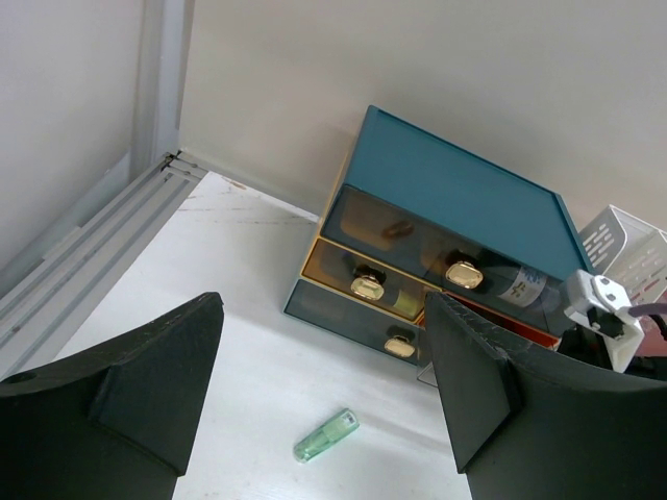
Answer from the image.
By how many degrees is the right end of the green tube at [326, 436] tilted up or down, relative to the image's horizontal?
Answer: Up by 35 degrees.
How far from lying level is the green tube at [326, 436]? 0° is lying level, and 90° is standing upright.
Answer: 4 degrees.
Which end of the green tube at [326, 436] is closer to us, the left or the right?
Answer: Left.
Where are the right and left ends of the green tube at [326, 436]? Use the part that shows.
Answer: [355, 415] and [295, 457]
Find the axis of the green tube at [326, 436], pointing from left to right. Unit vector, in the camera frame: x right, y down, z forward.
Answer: [0.76, -0.27, 0.60]
